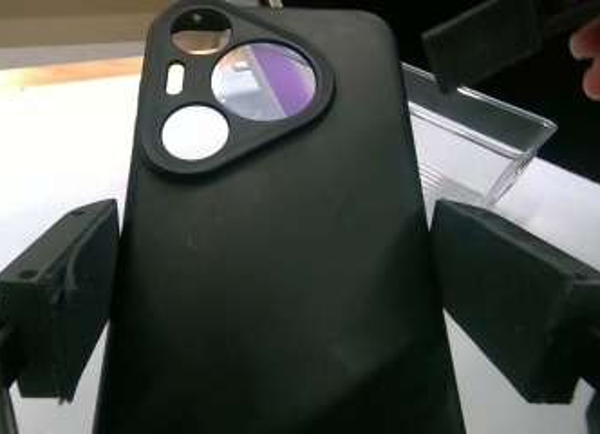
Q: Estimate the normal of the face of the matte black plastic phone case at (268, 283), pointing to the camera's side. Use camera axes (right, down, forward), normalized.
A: [0.17, -0.35, -0.92]
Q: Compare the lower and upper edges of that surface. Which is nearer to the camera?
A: lower
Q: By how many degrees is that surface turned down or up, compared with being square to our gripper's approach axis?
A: 38 deg up
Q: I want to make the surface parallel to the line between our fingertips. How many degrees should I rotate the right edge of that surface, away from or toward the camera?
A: 0 deg
